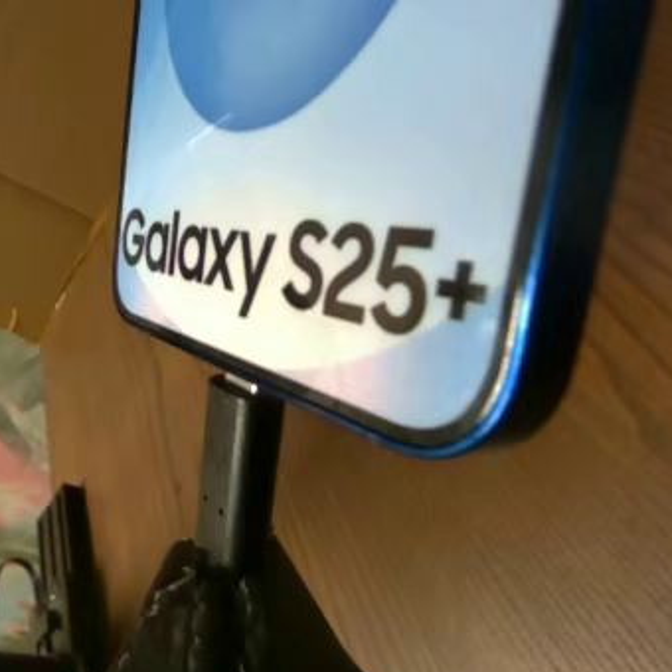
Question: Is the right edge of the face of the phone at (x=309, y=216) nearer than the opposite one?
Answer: yes

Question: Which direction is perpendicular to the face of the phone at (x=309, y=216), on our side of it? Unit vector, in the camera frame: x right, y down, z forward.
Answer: (-0.68, -0.06, -0.73)

